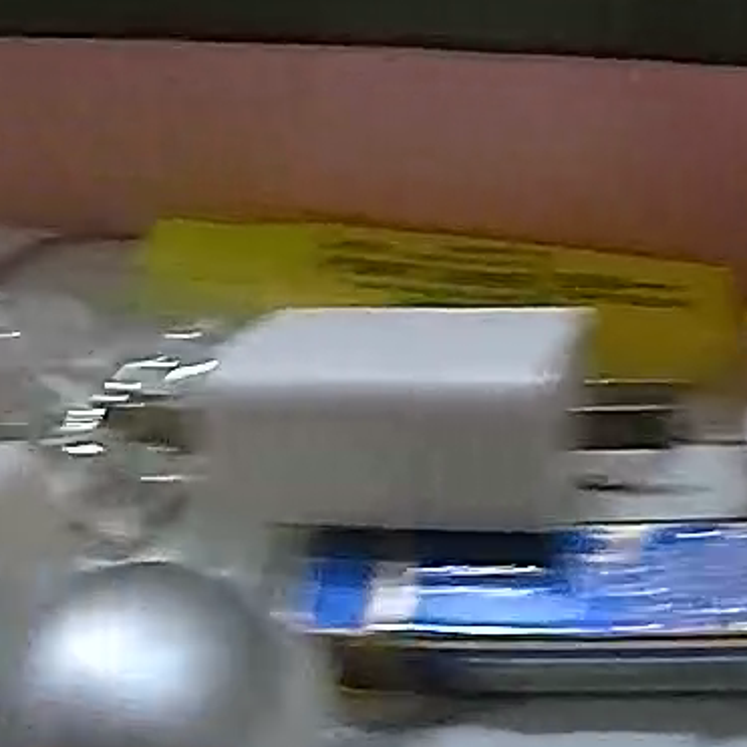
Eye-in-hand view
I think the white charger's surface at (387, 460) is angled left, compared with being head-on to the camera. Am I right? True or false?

True

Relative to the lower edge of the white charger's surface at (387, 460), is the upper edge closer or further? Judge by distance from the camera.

Closer

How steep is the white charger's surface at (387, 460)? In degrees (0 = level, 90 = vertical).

54 degrees

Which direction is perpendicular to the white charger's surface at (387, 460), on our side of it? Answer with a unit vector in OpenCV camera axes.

[-0.20, 0.21, -0.96]

